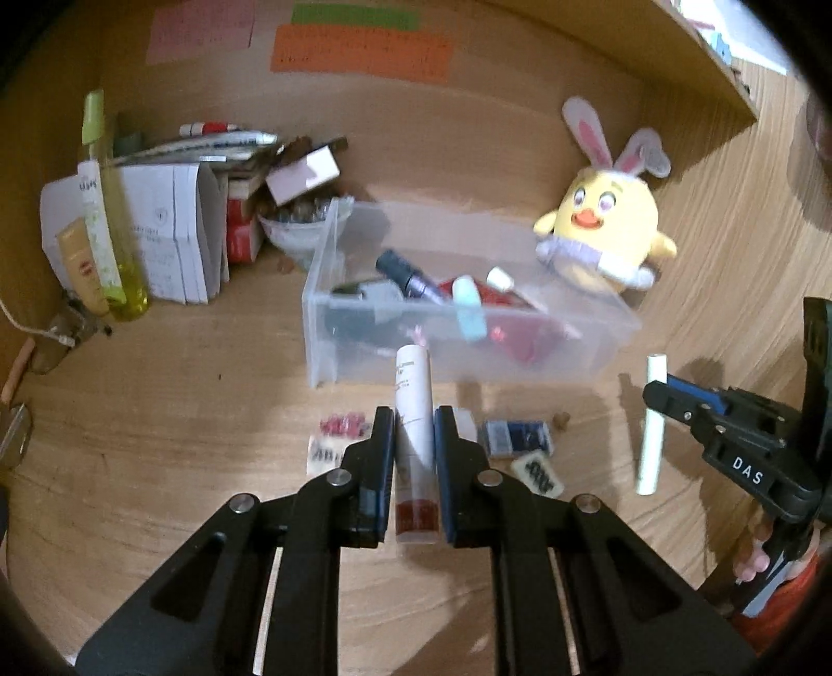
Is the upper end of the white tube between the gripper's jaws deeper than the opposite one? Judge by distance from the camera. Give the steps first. Ends: upper (412, 344); lower (417, 542)
Axis, lower to upper (right, down, forward): [-0.02, -0.74, 0.67]
Result: yes
